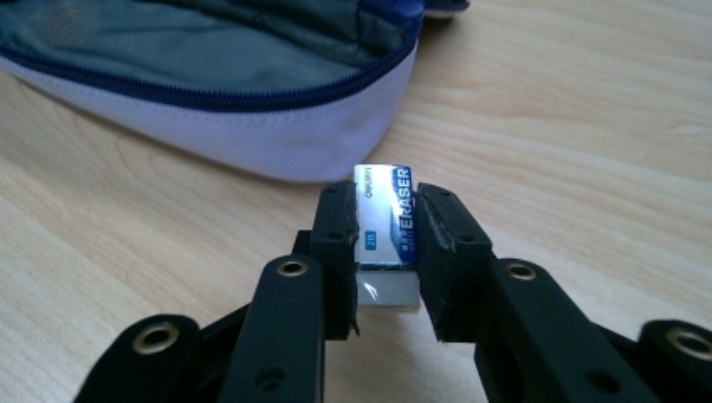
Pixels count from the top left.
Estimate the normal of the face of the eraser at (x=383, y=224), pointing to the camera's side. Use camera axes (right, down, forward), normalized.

(-0.07, -0.45, -0.89)

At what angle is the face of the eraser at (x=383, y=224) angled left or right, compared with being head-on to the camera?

0 degrees.

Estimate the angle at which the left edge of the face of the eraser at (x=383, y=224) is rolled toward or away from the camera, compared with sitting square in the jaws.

Away from the camera by 4 degrees.

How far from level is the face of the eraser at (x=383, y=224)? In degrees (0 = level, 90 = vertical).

9 degrees.

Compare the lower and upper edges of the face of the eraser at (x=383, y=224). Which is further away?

The upper edge.

